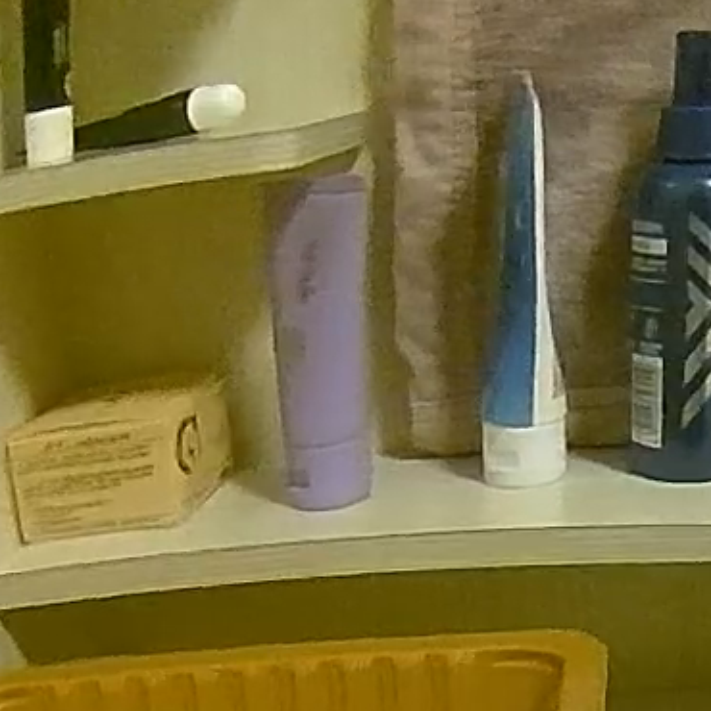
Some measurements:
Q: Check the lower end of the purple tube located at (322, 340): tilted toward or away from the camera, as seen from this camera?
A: Away
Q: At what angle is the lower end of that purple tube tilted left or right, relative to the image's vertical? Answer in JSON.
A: {"direction": "right", "degrees": 2}
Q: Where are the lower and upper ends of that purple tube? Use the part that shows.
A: (331, 507) and (318, 174)
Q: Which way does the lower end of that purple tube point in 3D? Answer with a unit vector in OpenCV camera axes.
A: [0.07, 0.99, 0.15]
